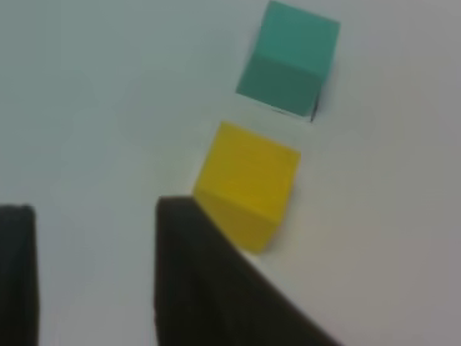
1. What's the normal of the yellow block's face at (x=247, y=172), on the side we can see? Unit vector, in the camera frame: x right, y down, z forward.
(0.24, -0.44, -0.87)
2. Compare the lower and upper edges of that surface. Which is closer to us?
Lower.
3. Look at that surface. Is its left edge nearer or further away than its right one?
Nearer.
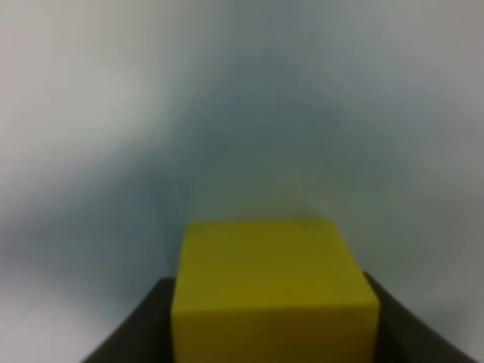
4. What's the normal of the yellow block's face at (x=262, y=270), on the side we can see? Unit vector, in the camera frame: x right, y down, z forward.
(0.00, -0.89, -0.46)
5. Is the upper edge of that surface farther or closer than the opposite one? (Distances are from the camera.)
Farther.
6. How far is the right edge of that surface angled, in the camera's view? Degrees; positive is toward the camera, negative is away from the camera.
-2
